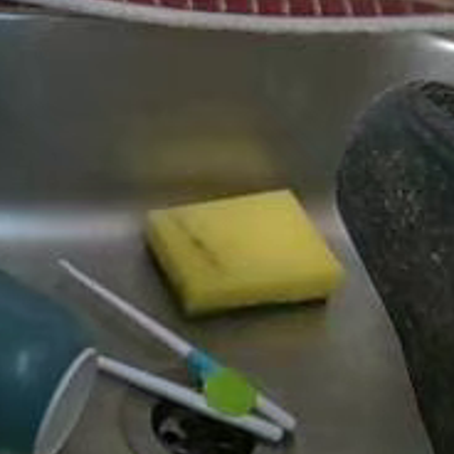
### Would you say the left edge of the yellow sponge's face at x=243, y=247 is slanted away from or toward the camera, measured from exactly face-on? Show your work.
Normal (right, down, forward): [0.20, -0.65, -0.73]
Result: toward

